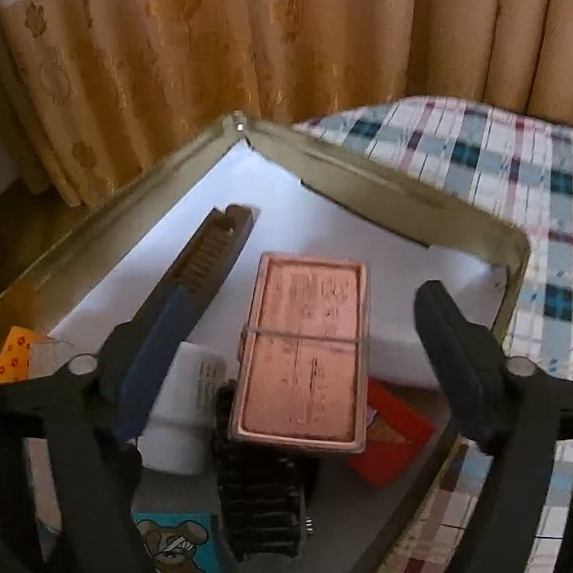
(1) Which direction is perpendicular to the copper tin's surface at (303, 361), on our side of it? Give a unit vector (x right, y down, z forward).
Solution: x=-0.03, y=-0.51, z=-0.86
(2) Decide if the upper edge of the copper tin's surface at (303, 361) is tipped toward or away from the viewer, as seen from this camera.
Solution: Away.
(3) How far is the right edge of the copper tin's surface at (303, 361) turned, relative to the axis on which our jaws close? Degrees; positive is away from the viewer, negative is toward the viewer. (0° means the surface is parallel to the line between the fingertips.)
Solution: -1
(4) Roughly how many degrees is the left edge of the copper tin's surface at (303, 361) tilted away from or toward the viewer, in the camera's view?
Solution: 0°.
